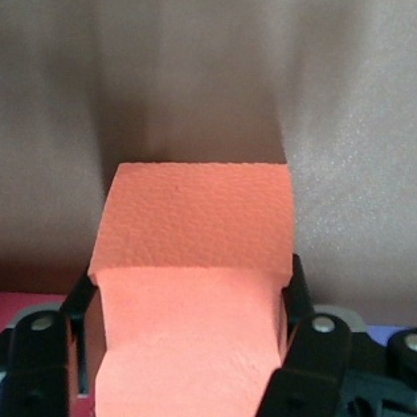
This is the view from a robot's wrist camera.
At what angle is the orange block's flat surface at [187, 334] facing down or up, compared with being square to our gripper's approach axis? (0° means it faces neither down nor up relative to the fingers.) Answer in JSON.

{"direction": "down", "degrees": 15}

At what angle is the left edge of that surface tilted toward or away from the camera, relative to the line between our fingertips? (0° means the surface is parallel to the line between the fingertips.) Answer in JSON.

{"direction": "none", "degrees": 0}

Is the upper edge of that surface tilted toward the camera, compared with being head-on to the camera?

yes

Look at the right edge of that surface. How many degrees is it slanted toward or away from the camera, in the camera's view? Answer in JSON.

{"direction": "toward", "degrees": 5}

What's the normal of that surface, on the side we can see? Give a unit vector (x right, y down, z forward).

x=-0.03, y=0.52, z=-0.86

